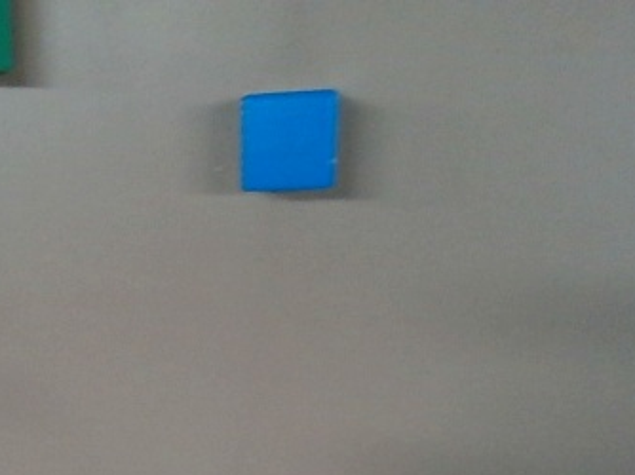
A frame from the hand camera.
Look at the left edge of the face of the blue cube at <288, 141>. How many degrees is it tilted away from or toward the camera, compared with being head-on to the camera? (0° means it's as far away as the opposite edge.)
away by 5°

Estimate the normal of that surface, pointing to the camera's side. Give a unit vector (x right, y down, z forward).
(-0.05, 0.16, -0.99)

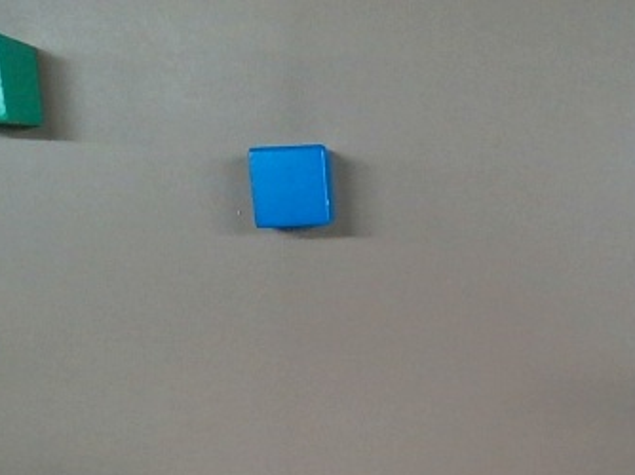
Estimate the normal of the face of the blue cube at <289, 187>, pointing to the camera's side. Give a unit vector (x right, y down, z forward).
(-0.14, 0.06, -0.99)

